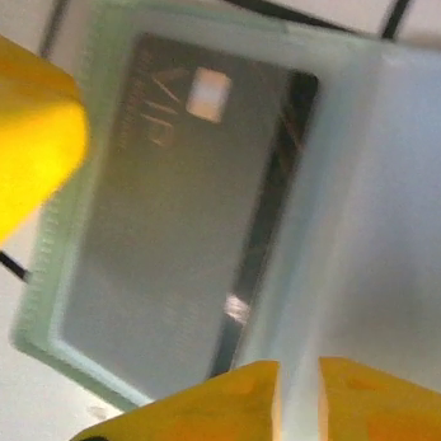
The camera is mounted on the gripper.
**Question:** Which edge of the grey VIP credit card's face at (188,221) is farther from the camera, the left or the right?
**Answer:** Left

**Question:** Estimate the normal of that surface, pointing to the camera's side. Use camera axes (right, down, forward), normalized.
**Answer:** x=-0.61, y=0.00, z=-0.80

